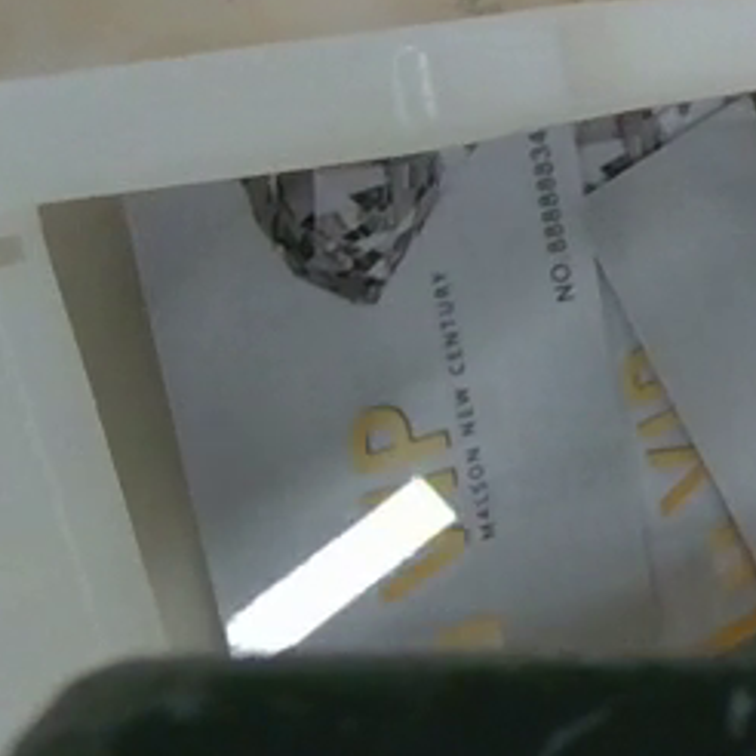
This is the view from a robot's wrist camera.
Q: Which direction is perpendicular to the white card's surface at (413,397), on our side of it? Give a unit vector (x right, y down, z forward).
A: [0.35, 0.15, -0.93]
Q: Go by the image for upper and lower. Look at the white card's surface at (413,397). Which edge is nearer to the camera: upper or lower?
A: the upper edge
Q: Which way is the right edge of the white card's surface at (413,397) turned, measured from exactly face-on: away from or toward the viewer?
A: away from the viewer
